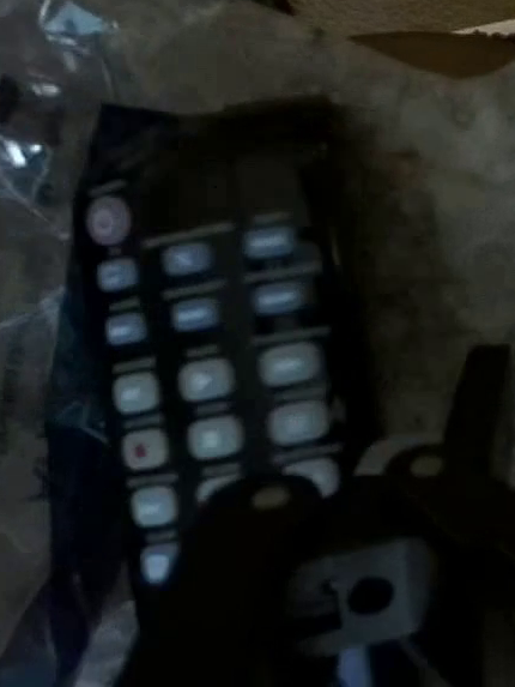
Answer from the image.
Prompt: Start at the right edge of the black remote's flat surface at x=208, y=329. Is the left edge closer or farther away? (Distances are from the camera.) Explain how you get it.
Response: Normal (right, down, forward): [-0.48, 0.06, -0.88]
Result: farther away

